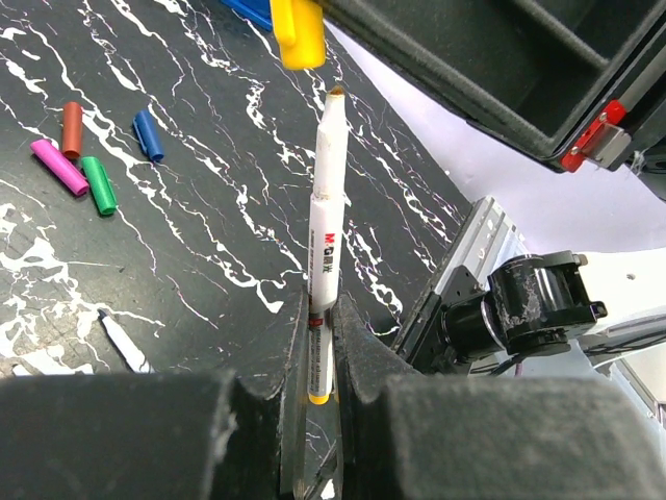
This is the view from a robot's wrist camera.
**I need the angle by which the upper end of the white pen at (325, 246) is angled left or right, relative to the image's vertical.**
Right by 3 degrees

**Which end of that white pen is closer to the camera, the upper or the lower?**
Upper

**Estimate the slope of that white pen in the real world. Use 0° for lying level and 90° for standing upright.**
49 degrees

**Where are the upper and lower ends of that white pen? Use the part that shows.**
(333, 86) and (317, 403)

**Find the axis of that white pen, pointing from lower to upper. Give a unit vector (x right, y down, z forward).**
(0.05, -0.84, -0.54)

